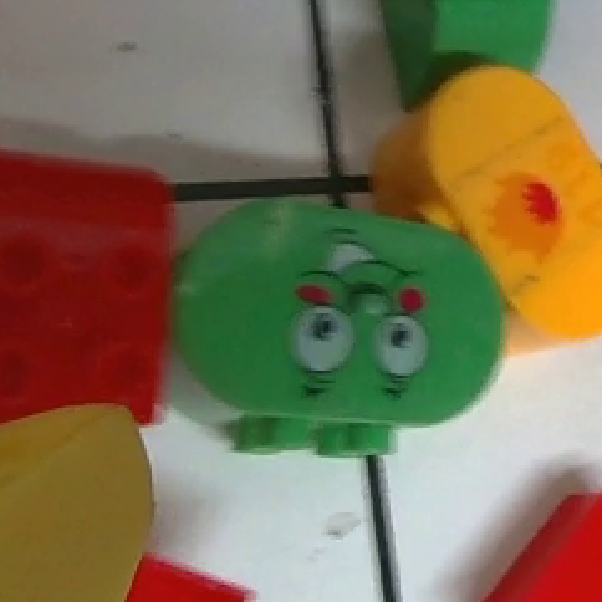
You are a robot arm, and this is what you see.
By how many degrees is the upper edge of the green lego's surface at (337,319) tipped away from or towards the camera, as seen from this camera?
Away by 7°.
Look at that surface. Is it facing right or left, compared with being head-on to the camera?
Right.
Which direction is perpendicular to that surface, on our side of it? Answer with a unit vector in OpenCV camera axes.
x=0.30, y=-0.14, z=-0.94
